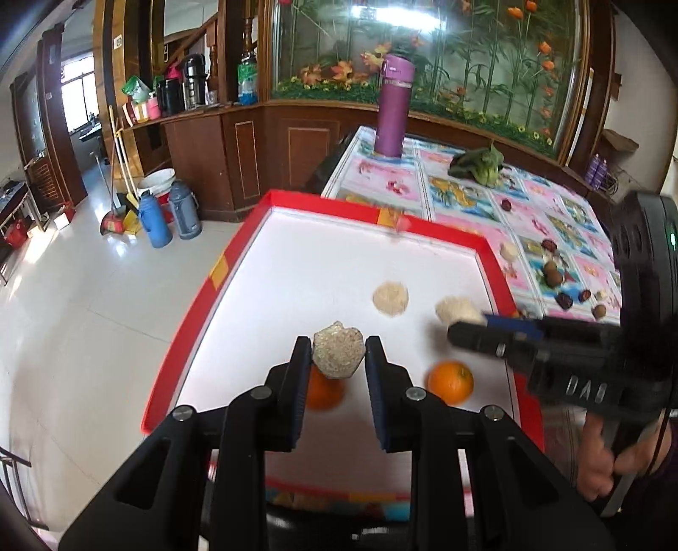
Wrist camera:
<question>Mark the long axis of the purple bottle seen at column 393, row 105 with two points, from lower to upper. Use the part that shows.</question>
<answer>column 387, row 156 and column 398, row 55</answer>
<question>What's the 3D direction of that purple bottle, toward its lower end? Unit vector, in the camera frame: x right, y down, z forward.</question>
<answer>[-0.04, 0.68, 0.73]</answer>
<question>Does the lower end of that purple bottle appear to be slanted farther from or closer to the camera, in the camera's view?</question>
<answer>farther</answer>
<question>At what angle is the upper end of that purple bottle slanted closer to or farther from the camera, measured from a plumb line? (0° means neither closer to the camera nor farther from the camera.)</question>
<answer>closer by 2°</answer>
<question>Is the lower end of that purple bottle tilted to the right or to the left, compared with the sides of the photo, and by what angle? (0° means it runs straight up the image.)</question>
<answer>left by 6°</answer>
